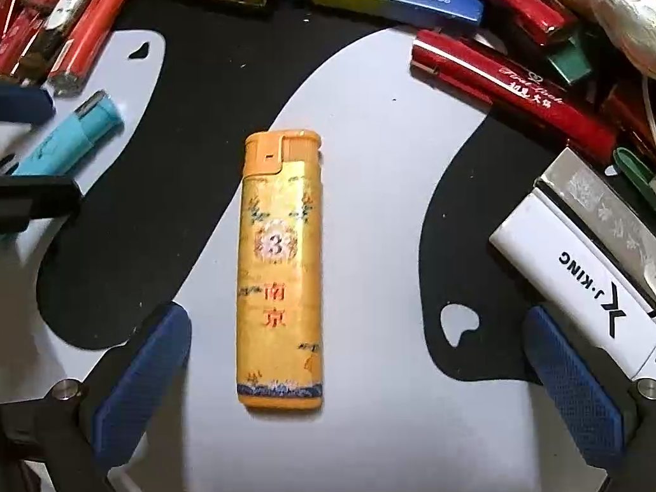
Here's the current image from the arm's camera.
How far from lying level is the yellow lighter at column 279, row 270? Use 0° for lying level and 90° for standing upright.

3 degrees

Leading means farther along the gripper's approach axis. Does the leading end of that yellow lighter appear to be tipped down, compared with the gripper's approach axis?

no

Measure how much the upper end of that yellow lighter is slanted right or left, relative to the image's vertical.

left by 1 degree

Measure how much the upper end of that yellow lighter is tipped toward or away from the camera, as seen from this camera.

away by 9 degrees

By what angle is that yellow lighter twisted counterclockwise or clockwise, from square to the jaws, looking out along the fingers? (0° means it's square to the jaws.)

counterclockwise by 4 degrees

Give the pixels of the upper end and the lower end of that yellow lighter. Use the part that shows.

column 280, row 129 and column 286, row 410

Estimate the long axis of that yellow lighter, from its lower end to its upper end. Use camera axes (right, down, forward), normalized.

x=-0.04, y=-0.98, z=0.20

